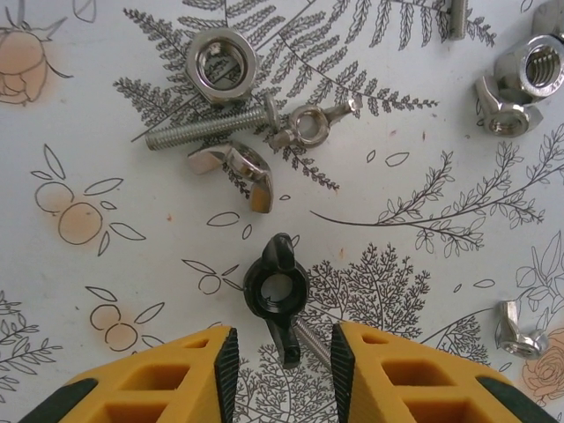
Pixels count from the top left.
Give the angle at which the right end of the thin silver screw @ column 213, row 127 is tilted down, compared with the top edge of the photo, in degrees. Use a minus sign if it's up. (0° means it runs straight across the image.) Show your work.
Ends: right column 278, row 113; left column 146, row 142
Result: -13

